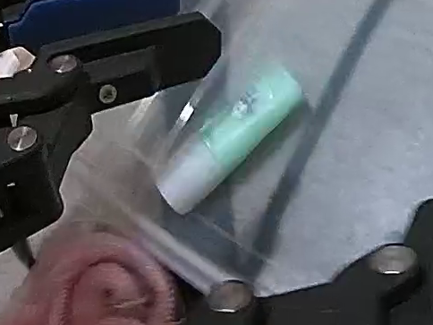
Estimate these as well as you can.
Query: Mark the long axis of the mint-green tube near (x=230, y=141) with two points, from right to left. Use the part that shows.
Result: (x=295, y=79) and (x=167, y=204)
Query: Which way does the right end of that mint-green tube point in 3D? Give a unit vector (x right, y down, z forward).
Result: x=0.73, y=-0.68, z=-0.05
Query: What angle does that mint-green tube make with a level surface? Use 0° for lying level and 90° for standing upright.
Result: 2°
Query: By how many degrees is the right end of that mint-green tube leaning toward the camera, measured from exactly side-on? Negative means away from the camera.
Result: 0
